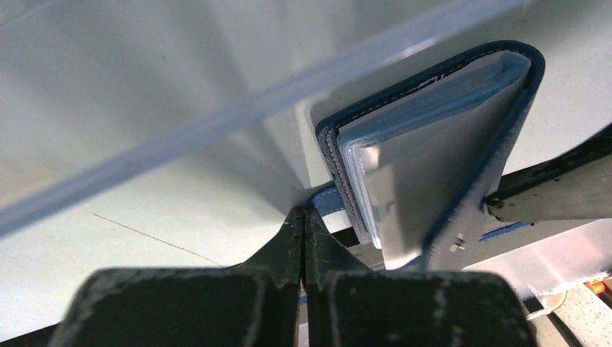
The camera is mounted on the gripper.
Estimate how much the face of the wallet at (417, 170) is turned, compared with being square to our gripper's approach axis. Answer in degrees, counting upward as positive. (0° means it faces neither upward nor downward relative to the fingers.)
8

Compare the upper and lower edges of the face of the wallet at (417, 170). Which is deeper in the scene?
Lower

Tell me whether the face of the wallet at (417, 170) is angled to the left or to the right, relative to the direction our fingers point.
Right

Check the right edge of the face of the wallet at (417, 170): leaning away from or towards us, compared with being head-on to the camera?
Away

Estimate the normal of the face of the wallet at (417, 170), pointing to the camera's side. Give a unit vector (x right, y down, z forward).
[0.21, 0.65, -0.73]

